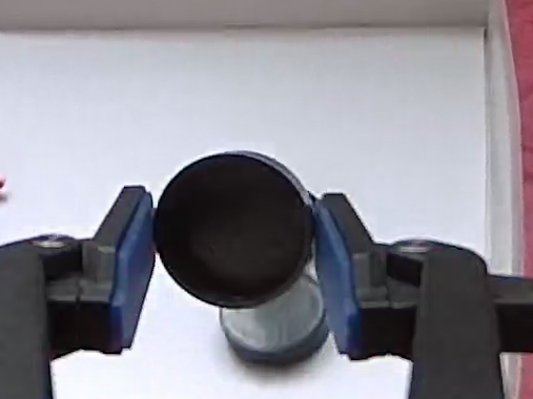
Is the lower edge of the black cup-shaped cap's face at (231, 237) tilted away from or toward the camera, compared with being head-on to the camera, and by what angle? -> 5 degrees away
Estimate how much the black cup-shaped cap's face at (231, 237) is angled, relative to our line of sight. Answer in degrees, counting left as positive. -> 10
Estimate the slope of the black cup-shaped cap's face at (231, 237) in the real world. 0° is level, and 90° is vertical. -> 44 degrees
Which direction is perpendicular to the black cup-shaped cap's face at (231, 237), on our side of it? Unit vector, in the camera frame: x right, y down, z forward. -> [-0.13, 0.03, -0.99]
